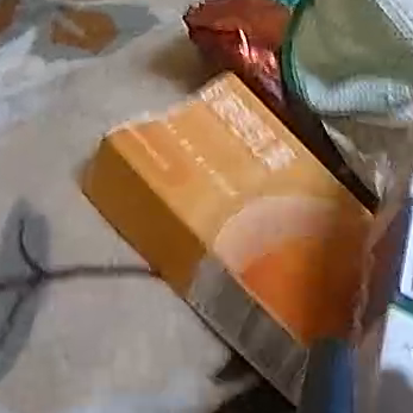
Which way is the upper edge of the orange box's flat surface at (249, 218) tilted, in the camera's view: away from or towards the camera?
away

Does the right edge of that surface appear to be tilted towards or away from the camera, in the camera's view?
away

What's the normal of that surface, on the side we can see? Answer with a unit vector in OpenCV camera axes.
(0.09, -0.53, -0.84)

